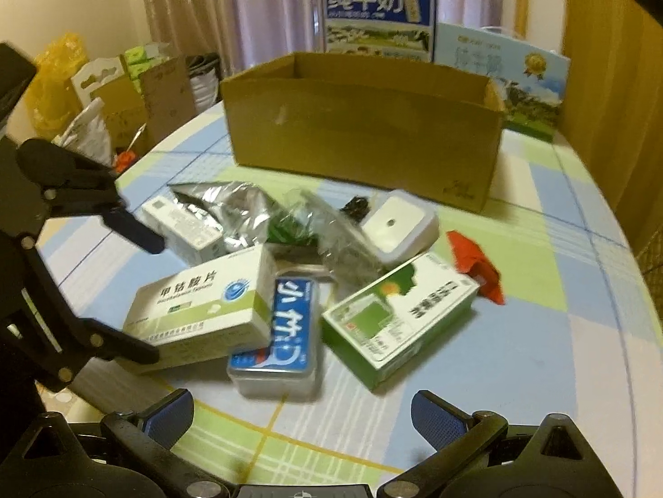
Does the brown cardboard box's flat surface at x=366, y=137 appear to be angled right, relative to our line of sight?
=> Nope.
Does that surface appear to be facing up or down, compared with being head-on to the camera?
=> Down.
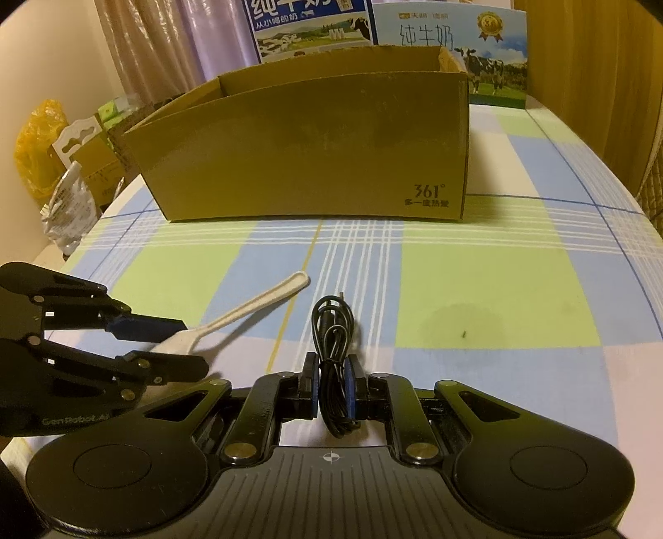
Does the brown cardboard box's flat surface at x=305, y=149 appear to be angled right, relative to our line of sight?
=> Nope.
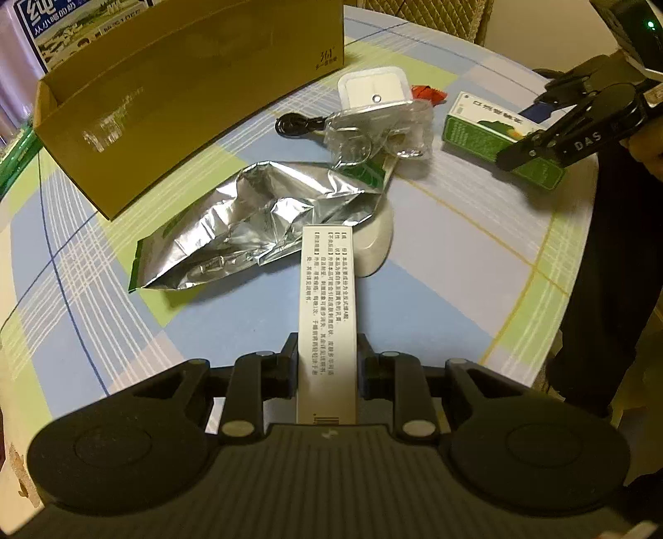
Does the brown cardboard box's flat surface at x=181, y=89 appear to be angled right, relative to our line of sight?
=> Yep.
